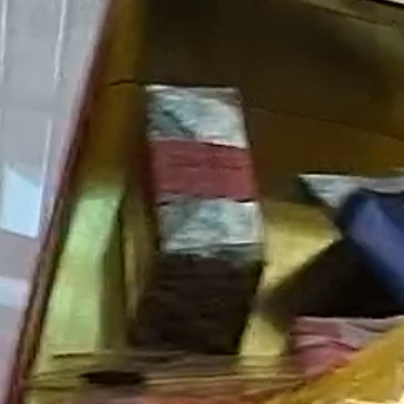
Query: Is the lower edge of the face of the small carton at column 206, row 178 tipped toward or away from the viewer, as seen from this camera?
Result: Toward the viewer
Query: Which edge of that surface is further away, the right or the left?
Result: The right edge
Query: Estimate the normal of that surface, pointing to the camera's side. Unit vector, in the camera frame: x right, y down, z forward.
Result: x=0.23, y=-0.70, z=-0.68
